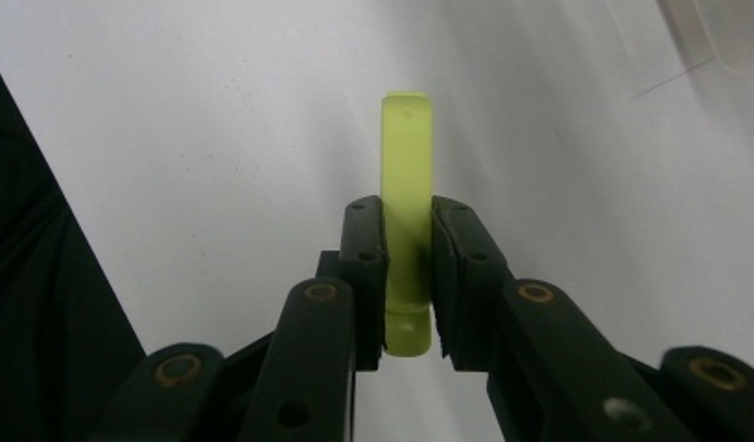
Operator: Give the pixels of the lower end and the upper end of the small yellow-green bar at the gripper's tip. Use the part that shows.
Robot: (409, 356) and (404, 92)
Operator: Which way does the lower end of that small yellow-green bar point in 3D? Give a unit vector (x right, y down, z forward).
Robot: x=0.03, y=0.99, z=0.15
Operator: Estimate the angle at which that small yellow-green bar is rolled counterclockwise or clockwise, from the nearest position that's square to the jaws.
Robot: CCW by 2°
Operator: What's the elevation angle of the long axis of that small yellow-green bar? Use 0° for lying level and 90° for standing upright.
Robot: 4°
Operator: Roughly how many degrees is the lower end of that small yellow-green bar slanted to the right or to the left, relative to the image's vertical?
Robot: Right by 1°
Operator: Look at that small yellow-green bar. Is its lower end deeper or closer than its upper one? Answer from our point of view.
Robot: Deeper
